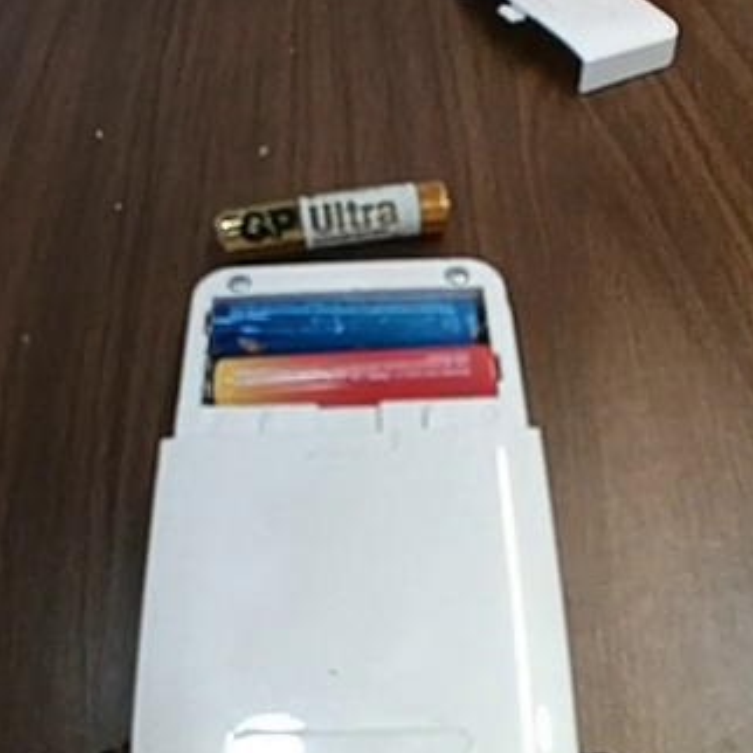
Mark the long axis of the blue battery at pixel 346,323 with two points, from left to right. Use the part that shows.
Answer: 210,329 and 482,318
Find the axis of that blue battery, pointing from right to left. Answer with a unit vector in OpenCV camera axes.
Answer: x=-1.00, y=0.04, z=0.00
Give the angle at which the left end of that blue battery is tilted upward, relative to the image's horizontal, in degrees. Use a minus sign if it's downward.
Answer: -2
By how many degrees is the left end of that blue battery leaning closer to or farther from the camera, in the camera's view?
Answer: 2 degrees farther from the camera
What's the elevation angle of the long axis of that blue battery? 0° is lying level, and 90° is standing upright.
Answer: 0 degrees
